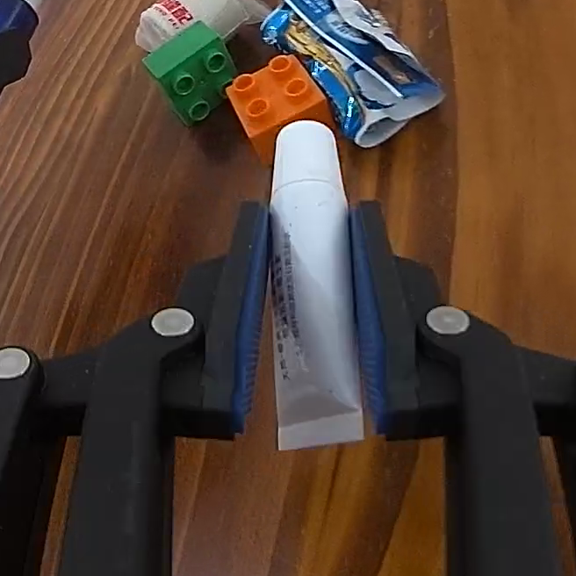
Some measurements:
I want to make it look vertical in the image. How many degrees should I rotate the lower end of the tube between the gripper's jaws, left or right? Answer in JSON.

{"turn": "left", "degrees": 4}

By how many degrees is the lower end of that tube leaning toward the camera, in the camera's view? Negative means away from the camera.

23

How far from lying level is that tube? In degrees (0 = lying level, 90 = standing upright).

4 degrees

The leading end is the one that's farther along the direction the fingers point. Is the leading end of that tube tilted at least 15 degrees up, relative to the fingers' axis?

yes

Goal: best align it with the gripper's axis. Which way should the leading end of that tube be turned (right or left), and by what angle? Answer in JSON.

{"turn": "right", "degrees": 4}

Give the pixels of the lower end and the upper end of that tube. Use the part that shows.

(322, 448) and (301, 121)

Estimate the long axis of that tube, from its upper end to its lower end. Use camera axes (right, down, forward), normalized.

x=0.03, y=0.94, z=-0.35

